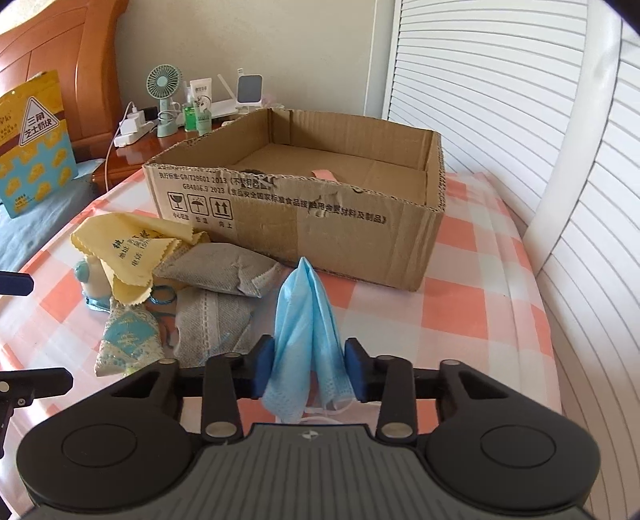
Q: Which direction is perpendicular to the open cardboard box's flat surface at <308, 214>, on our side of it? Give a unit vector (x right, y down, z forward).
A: (-0.31, 0.61, -0.73)
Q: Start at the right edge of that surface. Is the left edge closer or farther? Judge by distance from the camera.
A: farther
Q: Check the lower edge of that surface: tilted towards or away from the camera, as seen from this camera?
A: away
